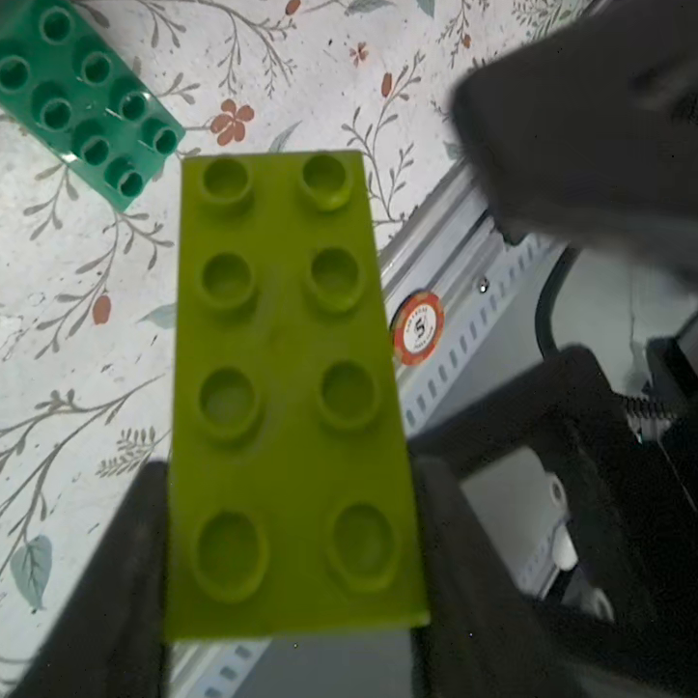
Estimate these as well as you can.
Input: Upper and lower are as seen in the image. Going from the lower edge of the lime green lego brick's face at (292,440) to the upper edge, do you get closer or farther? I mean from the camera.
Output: Farther.
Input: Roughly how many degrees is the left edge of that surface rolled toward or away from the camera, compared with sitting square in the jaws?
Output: 3 degrees toward.
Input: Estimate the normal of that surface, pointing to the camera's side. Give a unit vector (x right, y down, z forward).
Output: x=0.11, y=-0.41, z=-0.90
